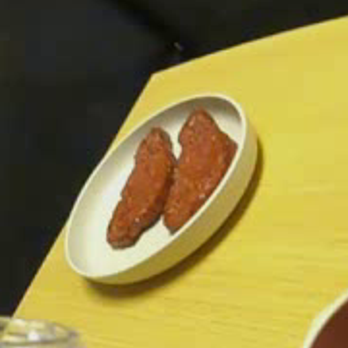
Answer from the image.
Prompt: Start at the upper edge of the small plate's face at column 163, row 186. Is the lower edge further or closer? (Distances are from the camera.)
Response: Closer.

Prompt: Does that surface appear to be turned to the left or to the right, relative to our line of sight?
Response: Left.

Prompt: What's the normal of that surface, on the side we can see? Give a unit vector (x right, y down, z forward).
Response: (-0.63, -0.63, -0.46)

